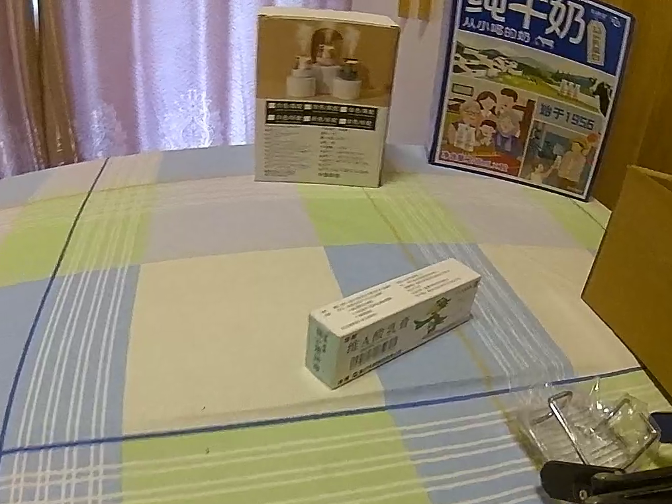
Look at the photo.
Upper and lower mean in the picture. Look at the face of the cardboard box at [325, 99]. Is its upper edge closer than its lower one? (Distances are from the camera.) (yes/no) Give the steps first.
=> Normal (right, down, forward): x=0.02, y=0.47, z=-0.88
Result: Yes.
